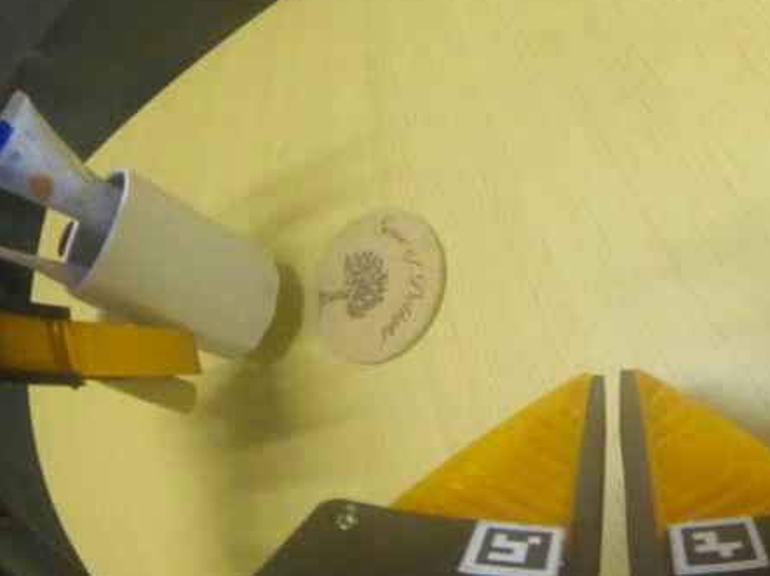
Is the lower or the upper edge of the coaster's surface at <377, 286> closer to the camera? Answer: The lower edge.
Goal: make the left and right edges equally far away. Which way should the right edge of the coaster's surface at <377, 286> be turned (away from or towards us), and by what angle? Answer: Turn it 41 degrees away from us.
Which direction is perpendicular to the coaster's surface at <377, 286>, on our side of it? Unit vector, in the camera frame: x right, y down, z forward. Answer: x=-0.62, y=-0.30, z=-0.73
